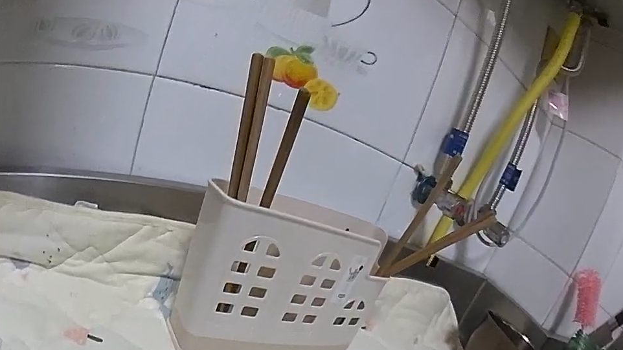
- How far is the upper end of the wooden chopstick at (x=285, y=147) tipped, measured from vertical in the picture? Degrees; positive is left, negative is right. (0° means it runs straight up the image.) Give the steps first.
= Ends: upper (x=306, y=89); lower (x=264, y=207)
Result: -20
